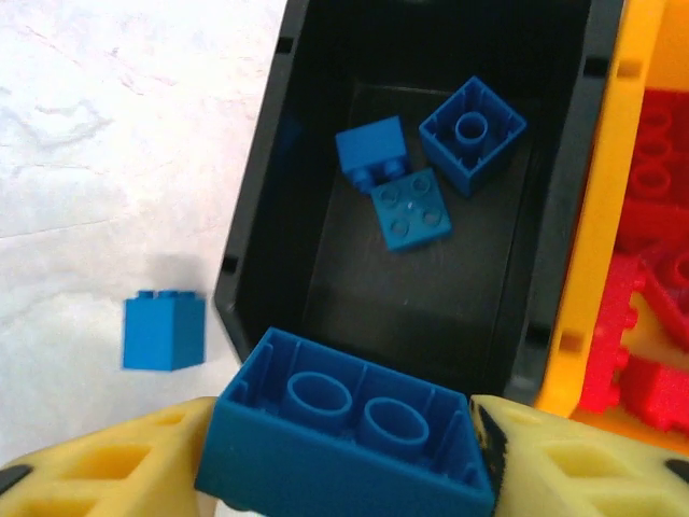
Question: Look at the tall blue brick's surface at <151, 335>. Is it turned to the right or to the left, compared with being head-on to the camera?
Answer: Left

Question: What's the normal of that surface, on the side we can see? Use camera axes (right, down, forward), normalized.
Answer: (-0.25, -0.09, -0.96)

